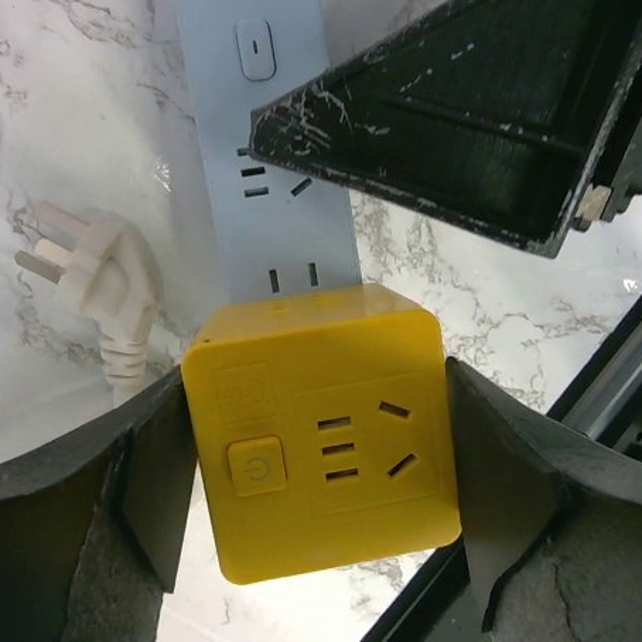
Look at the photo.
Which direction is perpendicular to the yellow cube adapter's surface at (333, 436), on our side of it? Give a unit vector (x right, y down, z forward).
(0.07, 0.17, -0.98)

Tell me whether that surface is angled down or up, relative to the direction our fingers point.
Up

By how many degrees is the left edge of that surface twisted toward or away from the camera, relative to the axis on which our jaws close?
Toward by 5 degrees

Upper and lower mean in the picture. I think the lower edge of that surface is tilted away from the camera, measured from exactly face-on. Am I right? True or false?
True

